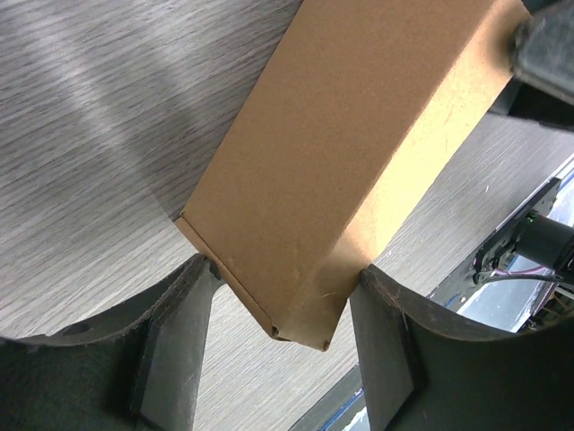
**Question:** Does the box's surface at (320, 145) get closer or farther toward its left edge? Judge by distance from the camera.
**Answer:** farther

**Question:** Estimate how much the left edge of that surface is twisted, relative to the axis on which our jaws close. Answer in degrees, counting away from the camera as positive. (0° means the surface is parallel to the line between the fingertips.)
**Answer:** 37

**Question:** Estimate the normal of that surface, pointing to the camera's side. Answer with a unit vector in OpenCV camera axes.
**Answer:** (-0.59, -0.23, -0.77)

